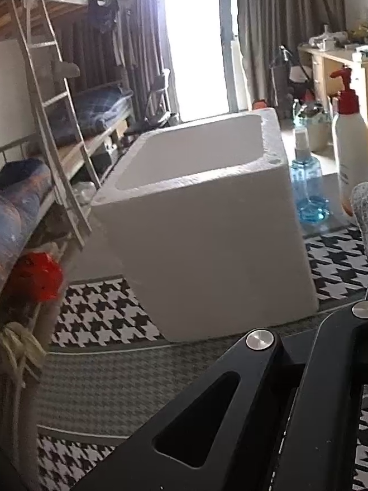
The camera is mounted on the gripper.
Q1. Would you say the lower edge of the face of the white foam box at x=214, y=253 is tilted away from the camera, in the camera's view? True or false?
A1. True.

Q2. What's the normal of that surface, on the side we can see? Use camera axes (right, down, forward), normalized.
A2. (-0.12, 0.59, -0.80)

